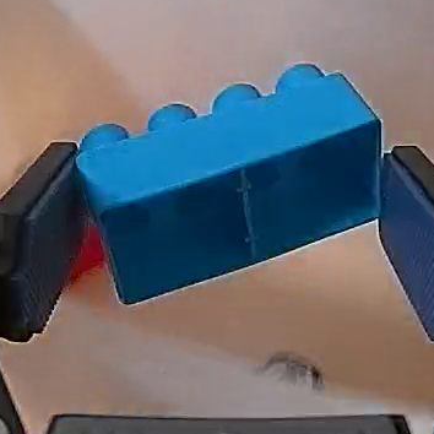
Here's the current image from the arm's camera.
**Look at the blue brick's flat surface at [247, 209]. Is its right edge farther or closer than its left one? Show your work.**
Normal (right, down, forward): (0.32, 0.51, -0.80)
Result: farther

